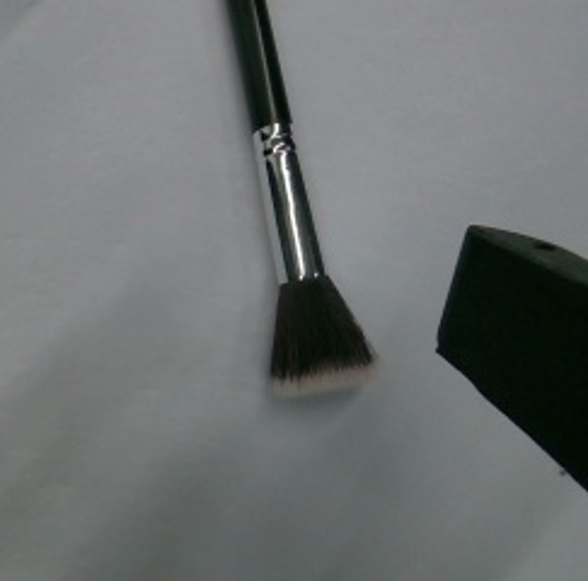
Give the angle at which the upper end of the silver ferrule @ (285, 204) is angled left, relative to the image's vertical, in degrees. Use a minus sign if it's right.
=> 12
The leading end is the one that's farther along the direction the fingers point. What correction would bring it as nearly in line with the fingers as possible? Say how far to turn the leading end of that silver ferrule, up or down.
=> Turn it down by 60°
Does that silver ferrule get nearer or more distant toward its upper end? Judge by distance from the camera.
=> More distant
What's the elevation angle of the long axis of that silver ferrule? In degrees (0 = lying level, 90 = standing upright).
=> 6°
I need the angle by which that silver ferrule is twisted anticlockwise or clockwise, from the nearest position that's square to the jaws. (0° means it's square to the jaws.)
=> Anticlockwise by 10°
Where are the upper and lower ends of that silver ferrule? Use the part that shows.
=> (268, 125) and (302, 280)
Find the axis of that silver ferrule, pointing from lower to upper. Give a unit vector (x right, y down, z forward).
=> (-0.20, -0.96, 0.17)
